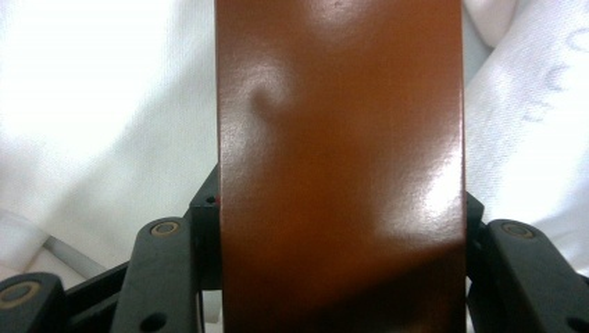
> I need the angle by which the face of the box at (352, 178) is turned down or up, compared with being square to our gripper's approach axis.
17° up
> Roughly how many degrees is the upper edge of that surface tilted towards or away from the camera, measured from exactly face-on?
3° towards
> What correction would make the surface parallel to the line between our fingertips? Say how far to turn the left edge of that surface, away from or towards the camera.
Turn it 1° towards the camera
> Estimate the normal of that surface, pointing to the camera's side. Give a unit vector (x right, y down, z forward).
(-0.02, 0.01, -1.00)
